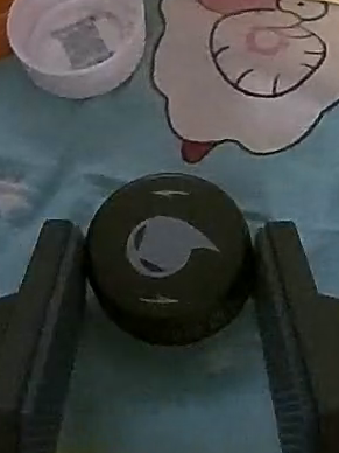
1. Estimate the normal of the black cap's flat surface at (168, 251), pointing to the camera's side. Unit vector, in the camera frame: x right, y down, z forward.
[-0.07, -0.44, -0.89]
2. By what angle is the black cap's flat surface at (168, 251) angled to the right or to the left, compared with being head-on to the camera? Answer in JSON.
{"direction": "left", "degrees": 5}
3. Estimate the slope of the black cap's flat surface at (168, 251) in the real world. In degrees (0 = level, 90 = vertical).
3°
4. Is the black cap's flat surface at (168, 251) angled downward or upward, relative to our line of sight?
up
